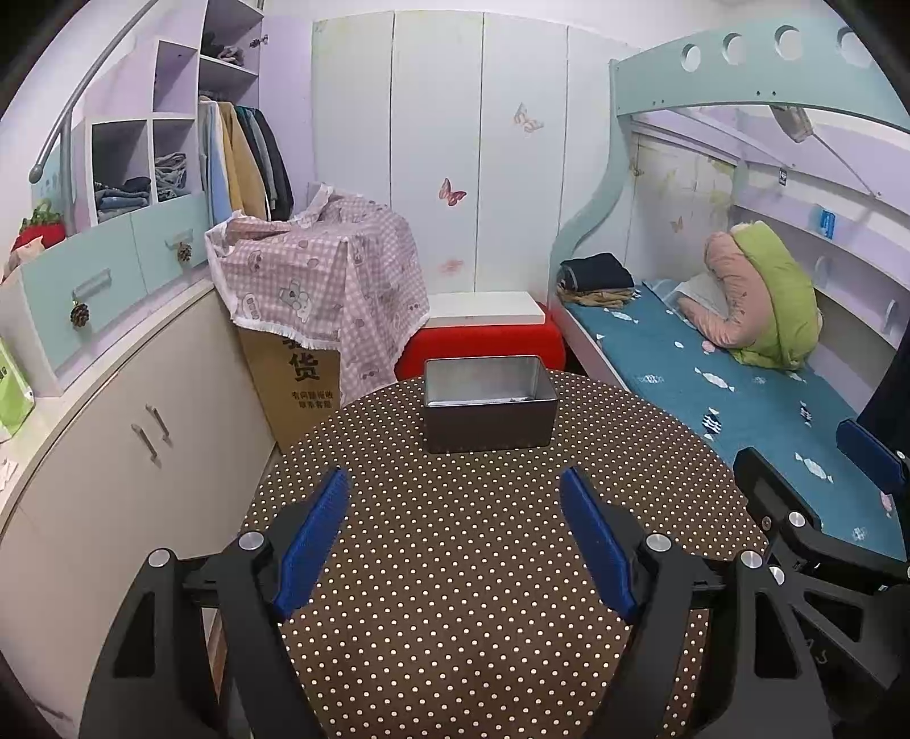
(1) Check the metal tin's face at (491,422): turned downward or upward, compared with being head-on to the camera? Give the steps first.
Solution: Normal (right, down, forward): [0.06, 0.52, -0.85]
Result: downward
